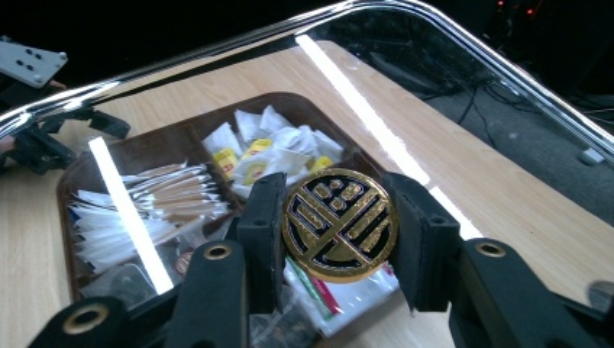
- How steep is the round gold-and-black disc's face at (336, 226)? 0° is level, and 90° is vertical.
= 6°
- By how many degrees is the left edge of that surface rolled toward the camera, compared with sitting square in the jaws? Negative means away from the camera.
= -2
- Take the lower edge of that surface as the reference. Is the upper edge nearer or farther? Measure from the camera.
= farther
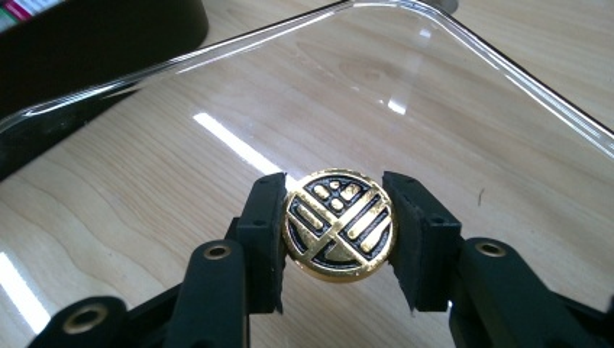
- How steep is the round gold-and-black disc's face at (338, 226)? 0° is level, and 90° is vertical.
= 3°
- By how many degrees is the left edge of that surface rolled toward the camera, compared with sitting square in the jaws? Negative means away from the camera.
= -5
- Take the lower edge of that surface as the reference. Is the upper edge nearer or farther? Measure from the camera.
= farther
